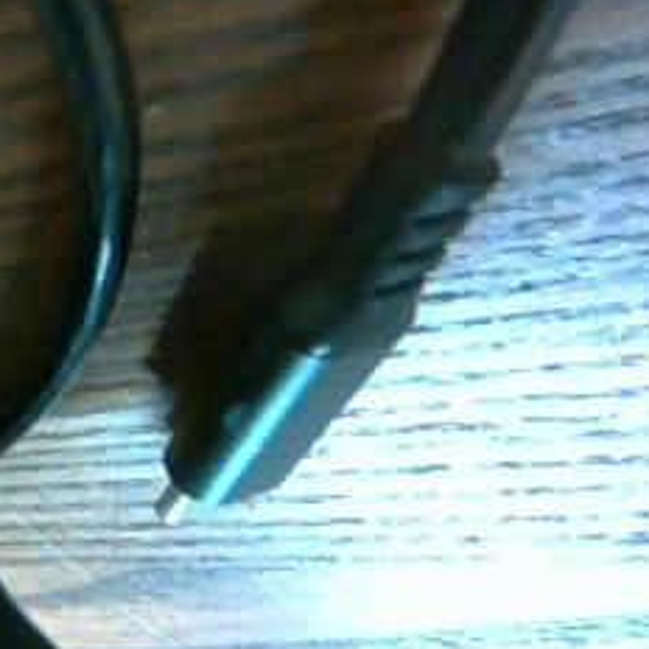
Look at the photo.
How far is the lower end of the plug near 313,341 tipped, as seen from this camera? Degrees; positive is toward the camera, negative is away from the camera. -34
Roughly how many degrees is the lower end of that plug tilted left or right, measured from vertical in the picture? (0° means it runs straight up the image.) left by 38 degrees
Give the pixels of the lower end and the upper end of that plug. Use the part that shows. 169,524 and 466,145
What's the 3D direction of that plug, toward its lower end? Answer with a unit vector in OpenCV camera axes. [-0.50, 0.69, 0.52]
